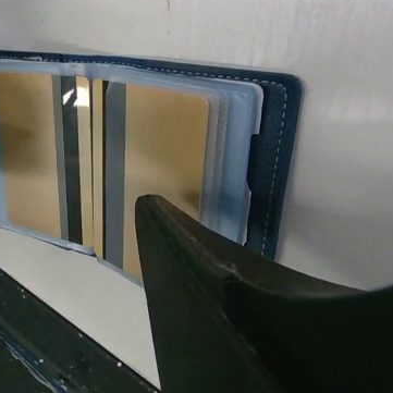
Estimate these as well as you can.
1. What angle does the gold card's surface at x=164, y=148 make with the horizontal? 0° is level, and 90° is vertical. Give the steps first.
Normal (right, down, forward): (-0.48, 0.33, -0.81)
Up: (-0.50, 0.34, -0.80)
Result: 2 degrees
